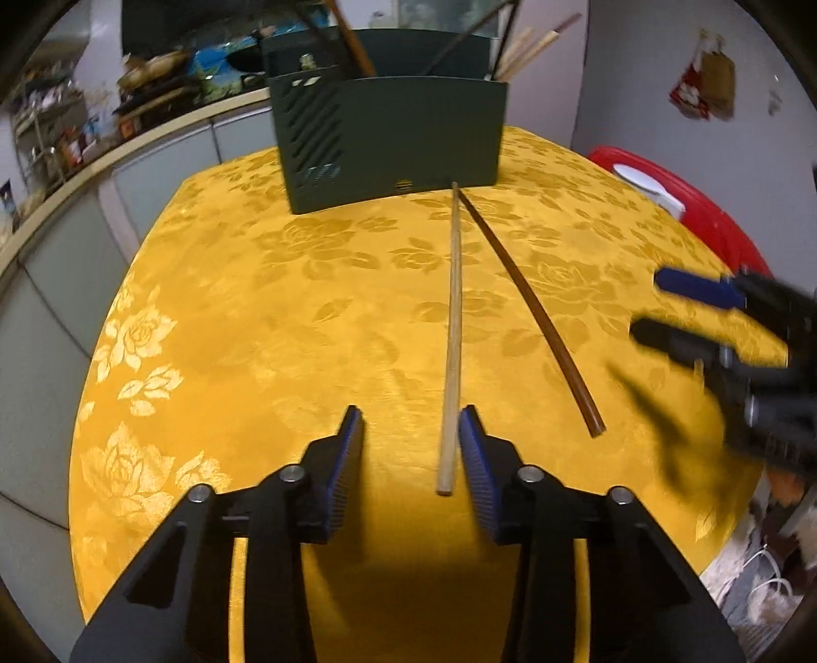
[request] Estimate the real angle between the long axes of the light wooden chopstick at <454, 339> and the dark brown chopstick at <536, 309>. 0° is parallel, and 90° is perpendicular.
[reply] 16 degrees
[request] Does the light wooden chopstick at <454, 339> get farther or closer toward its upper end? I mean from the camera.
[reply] farther
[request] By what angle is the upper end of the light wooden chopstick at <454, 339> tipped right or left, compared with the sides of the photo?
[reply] 2 degrees right
